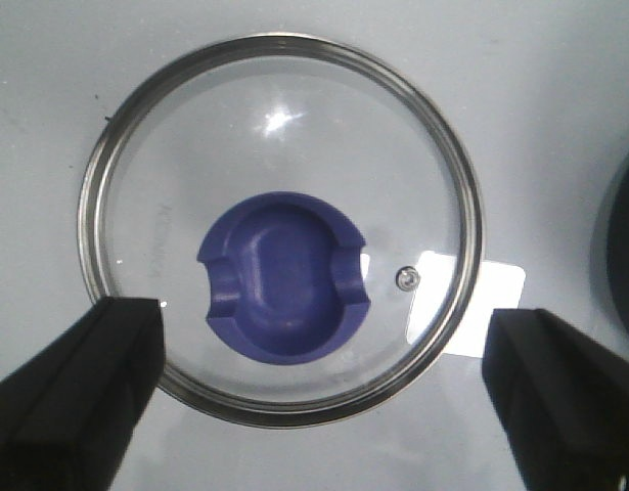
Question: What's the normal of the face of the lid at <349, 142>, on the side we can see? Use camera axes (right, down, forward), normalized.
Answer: (0.03, 0.26, -0.97)

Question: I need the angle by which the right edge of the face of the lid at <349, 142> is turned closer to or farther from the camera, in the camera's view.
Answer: 6° farther.

